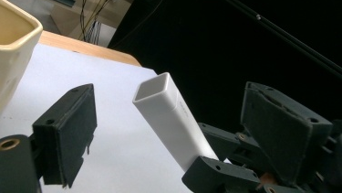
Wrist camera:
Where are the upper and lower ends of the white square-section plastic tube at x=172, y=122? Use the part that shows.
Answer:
x=144, y=80 and x=203, y=168
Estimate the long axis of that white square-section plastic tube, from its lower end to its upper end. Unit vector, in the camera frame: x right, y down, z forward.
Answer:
x=-0.48, y=-0.77, z=-0.43
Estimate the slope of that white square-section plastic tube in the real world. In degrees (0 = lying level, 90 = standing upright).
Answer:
23 degrees
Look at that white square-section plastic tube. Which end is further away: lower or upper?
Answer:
Lower
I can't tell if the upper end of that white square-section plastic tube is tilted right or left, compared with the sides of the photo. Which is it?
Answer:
Left
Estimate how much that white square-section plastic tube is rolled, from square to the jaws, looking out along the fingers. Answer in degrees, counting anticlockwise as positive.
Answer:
32
